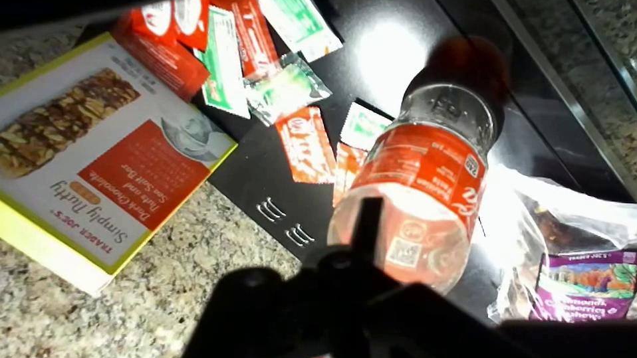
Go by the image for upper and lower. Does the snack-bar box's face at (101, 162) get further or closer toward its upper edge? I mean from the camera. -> further
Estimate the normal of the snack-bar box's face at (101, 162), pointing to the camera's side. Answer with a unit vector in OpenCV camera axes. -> x=0.56, y=-0.42, z=-0.72
